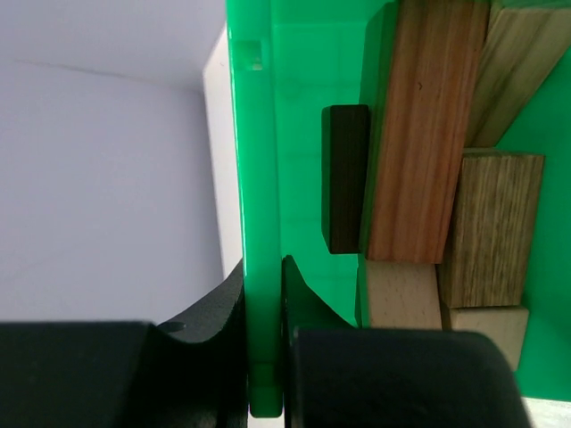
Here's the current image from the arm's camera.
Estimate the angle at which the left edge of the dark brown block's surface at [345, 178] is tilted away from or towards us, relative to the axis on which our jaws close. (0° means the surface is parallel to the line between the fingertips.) 1° towards
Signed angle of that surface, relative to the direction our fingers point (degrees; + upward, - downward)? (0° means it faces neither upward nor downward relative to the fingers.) 39
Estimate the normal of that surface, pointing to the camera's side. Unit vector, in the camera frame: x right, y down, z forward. (0.02, 0.20, -0.98)
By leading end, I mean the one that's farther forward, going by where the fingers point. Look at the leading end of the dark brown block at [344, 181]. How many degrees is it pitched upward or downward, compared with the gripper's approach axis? 51° up
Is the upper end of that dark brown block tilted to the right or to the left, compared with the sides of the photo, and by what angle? 4° right
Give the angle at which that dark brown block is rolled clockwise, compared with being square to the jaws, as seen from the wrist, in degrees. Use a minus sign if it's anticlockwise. 2
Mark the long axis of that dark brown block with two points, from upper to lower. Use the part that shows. [349, 105] and [339, 254]
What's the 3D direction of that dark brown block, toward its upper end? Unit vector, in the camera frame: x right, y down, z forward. (0.03, -0.98, -0.20)
